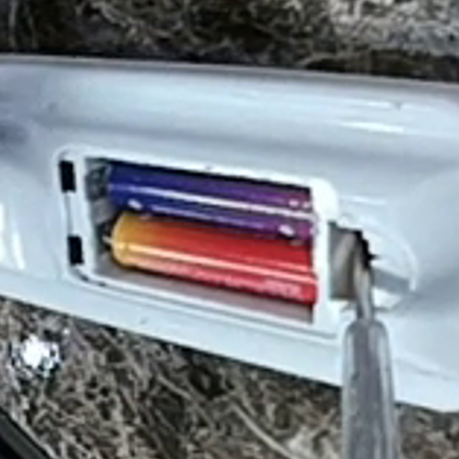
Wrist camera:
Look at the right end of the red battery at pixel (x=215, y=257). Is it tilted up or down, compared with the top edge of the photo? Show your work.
Ends: right (x=321, y=277); left (x=109, y=237)
Result: Down.
